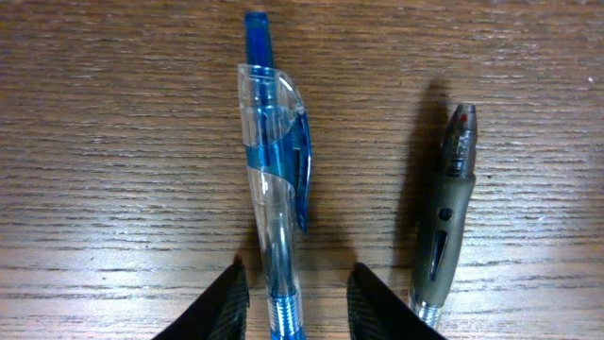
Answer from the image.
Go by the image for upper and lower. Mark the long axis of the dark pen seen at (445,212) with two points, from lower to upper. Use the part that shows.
(422,324) and (467,104)
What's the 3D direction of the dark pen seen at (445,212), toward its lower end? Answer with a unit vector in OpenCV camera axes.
x=-0.04, y=0.95, z=0.30
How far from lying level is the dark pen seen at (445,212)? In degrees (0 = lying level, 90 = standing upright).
4 degrees
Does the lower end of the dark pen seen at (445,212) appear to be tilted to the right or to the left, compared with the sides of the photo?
left
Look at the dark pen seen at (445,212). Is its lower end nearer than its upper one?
no
